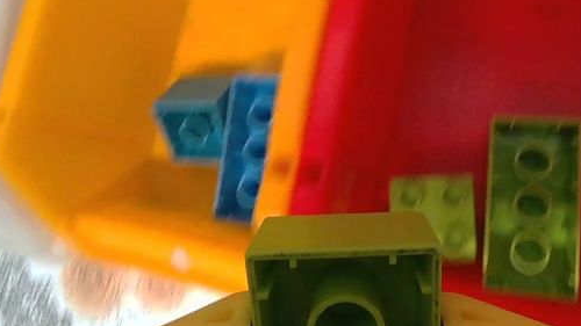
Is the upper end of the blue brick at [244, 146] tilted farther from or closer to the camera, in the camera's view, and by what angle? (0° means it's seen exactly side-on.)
Farther by 4 degrees.
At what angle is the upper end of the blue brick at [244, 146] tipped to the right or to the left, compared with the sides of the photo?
Right by 8 degrees.
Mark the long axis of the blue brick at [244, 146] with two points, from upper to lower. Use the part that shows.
[255, 73] and [234, 220]
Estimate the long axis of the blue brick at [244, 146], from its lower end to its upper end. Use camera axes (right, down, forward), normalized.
[0.13, -0.99, 0.05]
